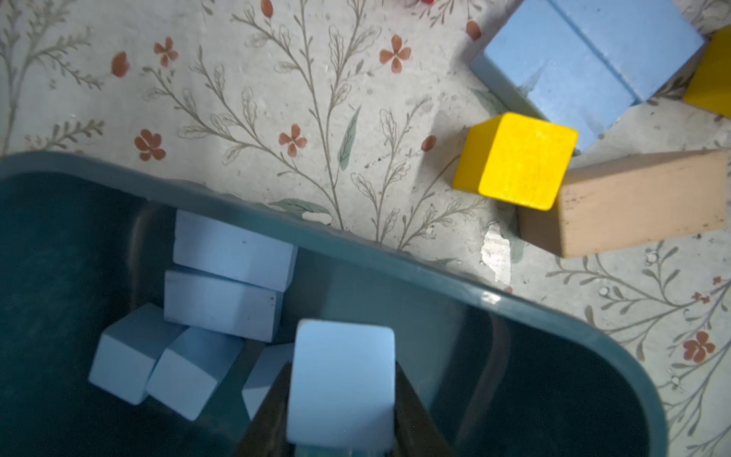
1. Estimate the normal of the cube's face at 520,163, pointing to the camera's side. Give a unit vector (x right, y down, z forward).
(-0.01, 0.20, -0.98)
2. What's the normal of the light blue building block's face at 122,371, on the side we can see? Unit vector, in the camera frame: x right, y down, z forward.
(0.03, 0.14, -0.99)
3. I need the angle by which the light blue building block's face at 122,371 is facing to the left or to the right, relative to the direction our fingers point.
Left by 2 deg.
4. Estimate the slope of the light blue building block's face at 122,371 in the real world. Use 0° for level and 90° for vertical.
7 deg.
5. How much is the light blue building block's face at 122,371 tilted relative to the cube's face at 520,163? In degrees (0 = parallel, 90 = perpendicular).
5 deg.
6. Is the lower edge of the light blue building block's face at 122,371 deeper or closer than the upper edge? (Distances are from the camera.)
Deeper.
